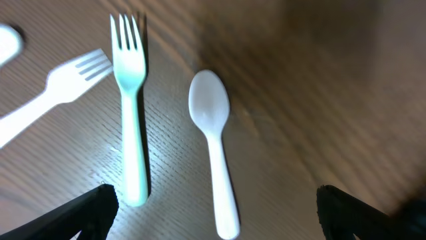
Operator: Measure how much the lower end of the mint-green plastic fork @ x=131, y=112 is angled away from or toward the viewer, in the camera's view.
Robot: 9° away.
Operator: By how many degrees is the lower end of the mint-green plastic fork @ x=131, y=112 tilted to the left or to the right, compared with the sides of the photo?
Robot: 3° right.
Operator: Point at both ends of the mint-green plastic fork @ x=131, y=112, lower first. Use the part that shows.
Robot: x=135, y=206 and x=127, y=15
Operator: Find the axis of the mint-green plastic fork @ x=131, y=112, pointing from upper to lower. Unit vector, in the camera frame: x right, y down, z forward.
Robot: x=-0.02, y=0.98, z=0.17
